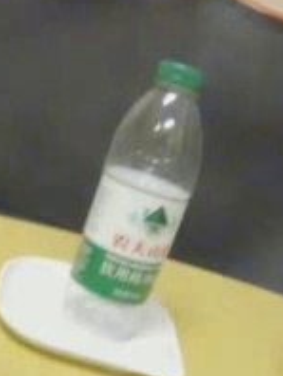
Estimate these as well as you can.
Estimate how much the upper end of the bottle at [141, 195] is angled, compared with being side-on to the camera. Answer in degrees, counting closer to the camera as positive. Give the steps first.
Ends: upper [178, 62]; lower [94, 330]
Axis, lower to upper (right, down, forward): [0.30, -0.95, -0.08]
Result: 6

